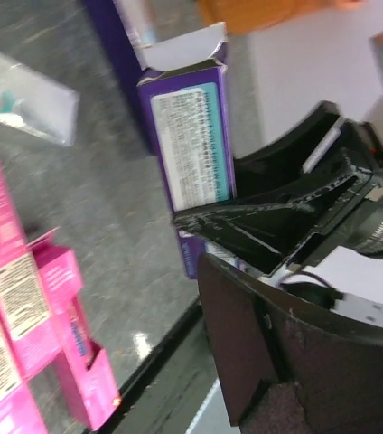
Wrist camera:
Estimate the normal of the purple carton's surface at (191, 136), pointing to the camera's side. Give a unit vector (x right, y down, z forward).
x=-0.07, y=0.65, z=-0.75
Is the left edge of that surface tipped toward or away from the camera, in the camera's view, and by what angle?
4 deg away from the camera
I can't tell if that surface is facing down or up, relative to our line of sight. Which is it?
Down
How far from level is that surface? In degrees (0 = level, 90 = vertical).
73 deg
